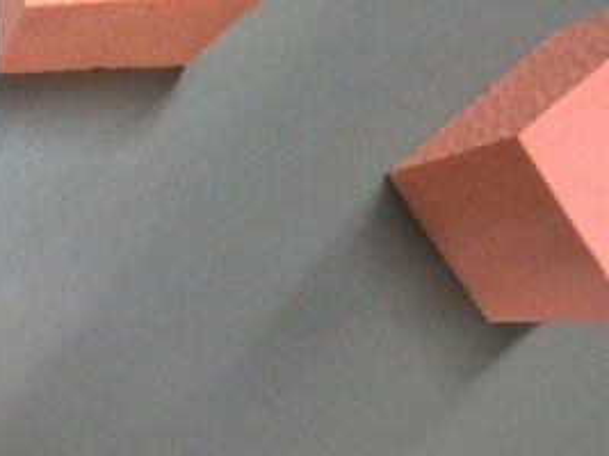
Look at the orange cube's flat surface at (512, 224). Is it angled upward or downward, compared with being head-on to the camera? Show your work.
Normal (right, down, forward): [-0.70, 0.61, -0.37]
Result: Downward.

